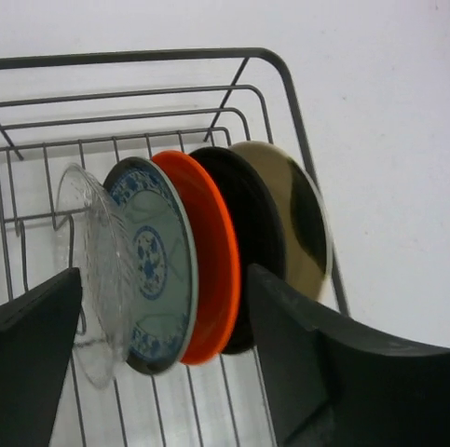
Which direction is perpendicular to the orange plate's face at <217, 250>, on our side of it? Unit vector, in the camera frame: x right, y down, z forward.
(-0.74, 0.06, -0.67)

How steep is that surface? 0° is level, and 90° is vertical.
68 degrees

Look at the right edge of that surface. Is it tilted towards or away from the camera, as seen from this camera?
Towards the camera

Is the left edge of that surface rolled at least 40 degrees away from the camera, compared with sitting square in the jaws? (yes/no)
Yes

